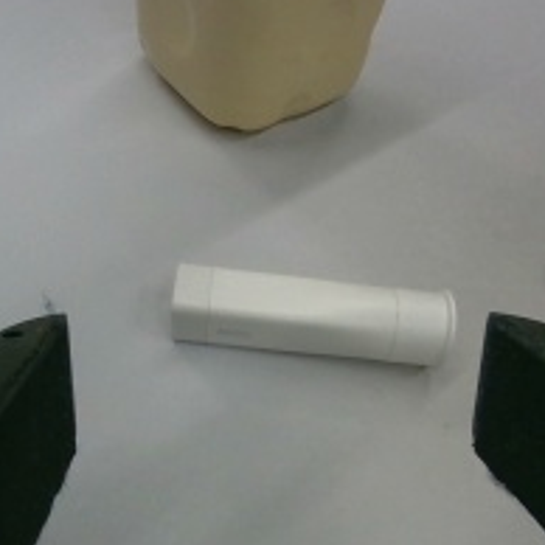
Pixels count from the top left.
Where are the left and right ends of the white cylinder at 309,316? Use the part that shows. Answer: 173,304 and 454,329
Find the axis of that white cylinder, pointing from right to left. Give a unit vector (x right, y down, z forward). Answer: [-1.00, -0.09, -0.03]
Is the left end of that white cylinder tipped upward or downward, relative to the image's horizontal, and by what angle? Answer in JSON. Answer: {"direction": "up", "degrees": 5}
